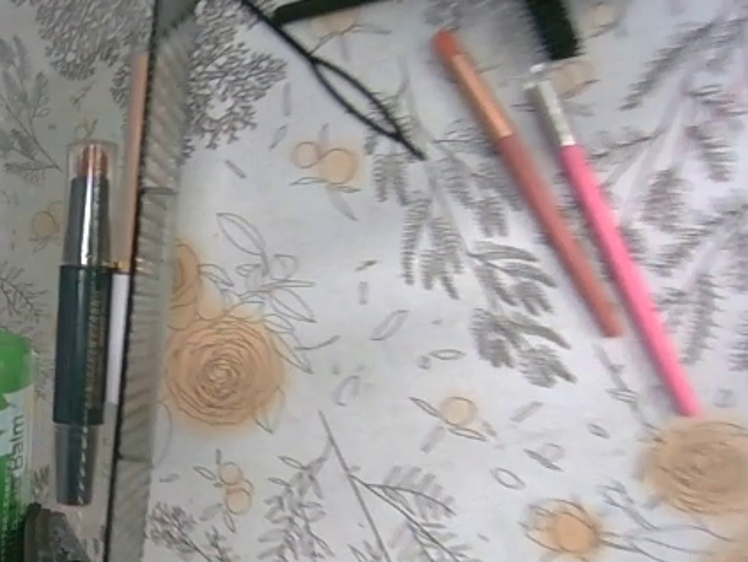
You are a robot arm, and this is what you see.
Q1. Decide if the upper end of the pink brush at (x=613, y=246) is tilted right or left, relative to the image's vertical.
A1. left

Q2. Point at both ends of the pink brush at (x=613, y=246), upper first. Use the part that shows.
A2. (x=537, y=80) and (x=691, y=416)

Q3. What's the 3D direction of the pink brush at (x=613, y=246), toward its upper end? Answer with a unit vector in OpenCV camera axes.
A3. [-0.40, -0.92, 0.05]

